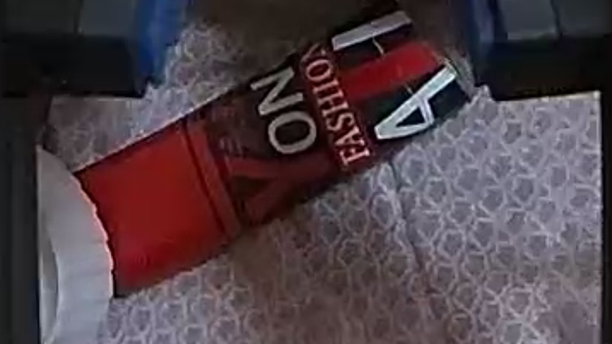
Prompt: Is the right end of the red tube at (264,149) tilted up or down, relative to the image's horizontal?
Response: Up.

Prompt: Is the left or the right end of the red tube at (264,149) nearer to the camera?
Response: Right.

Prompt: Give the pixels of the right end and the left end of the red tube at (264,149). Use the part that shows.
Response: (439,42) and (81,241)

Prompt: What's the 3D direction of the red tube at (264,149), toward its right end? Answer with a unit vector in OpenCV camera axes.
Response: x=0.83, y=-0.53, z=-0.17

